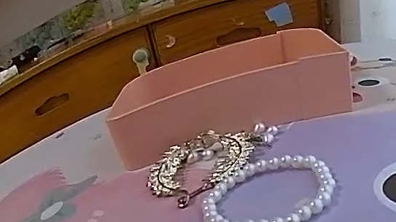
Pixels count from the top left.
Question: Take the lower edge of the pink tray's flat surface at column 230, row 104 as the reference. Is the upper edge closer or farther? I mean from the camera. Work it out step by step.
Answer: Normal (right, down, forward): (-0.01, 0.34, -0.94)
Result: Closer.

